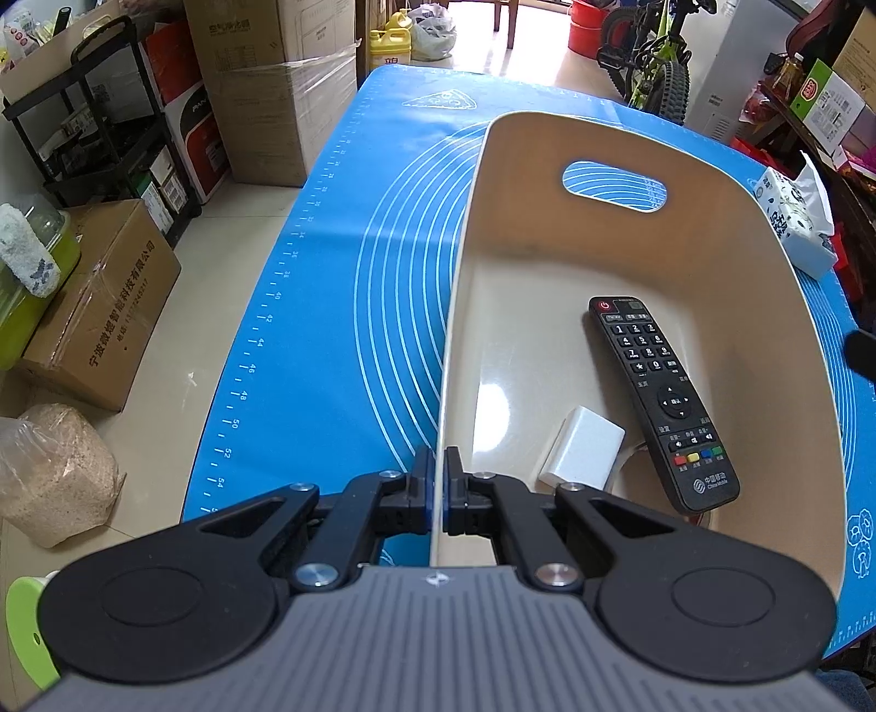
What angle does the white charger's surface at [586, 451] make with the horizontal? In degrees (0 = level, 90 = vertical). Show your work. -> Normal (right, down, forward): [0.08, -0.46, -0.88]
Up: [0.06, -0.45, -0.89]
Result: 2°.
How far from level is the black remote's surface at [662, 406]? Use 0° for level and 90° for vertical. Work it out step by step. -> Normal (right, down, forward): [-0.01, -0.64, -0.77]
Up: [0.06, -0.45, -0.89]
Result: 13°.
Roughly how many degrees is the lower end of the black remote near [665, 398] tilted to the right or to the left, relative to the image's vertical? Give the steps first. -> Ends: lower [707, 512]; upper [611, 287]
Result: To the right by 23°.
